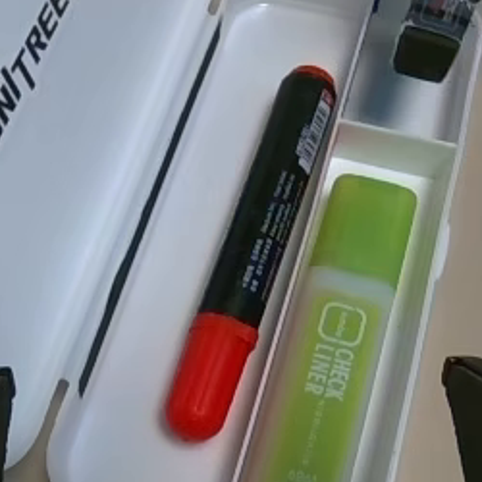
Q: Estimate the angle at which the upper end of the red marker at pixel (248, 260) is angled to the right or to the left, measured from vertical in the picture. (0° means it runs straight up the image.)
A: Right by 19°
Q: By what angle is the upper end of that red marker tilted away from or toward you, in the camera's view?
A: Away by 32°
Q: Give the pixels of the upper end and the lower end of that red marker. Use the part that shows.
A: (316, 67) and (184, 439)
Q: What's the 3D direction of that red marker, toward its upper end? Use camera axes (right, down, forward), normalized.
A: [0.29, -0.81, 0.51]
